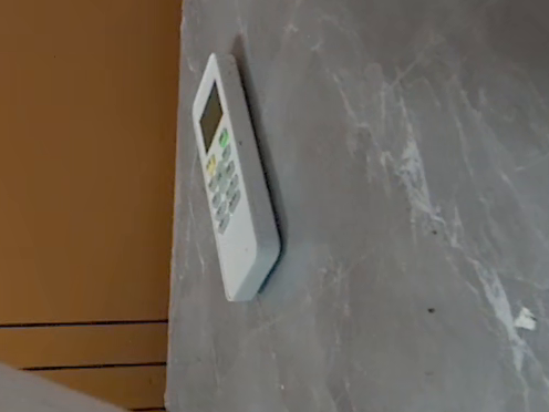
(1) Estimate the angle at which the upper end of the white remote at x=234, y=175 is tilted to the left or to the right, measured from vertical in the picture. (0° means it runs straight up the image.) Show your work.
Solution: Ends: upper x=212, y=54; lower x=256, y=298
Result: To the left by 10 deg.
